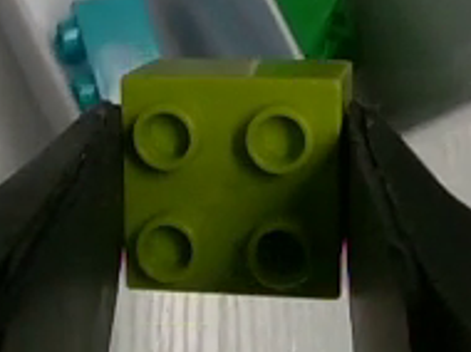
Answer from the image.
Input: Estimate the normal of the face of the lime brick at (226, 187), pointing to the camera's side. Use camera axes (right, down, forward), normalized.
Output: (-0.14, 0.16, -0.98)
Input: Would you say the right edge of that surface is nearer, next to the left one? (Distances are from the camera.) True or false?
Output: true
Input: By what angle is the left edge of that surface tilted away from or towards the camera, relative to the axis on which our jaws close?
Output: 6° away
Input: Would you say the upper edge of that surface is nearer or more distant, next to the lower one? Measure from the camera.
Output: nearer
